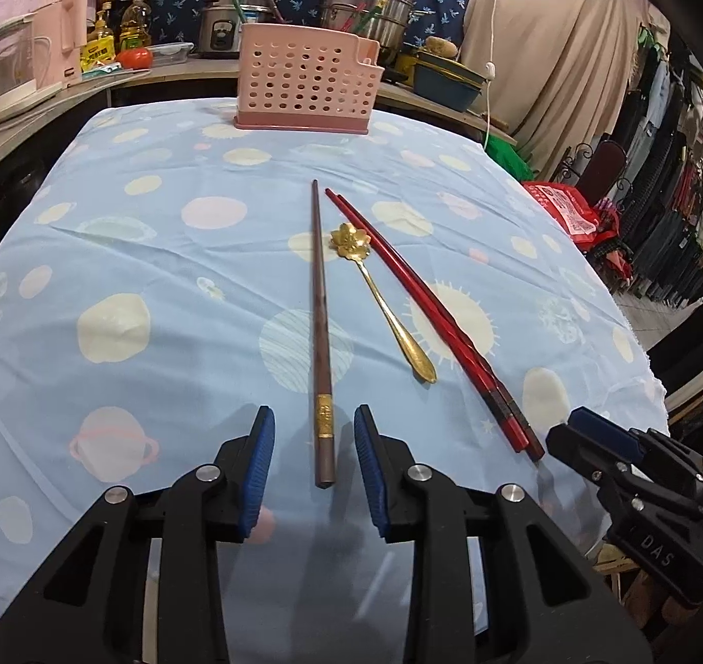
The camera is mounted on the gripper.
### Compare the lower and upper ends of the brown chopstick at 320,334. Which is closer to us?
the lower end

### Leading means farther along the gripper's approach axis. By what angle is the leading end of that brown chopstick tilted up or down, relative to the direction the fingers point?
up by 38 deg

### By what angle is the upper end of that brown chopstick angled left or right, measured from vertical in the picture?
left by 2 deg

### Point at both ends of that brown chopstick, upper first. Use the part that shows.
314,180 and 325,488

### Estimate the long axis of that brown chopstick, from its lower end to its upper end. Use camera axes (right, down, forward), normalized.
(-0.09, -0.81, 0.58)

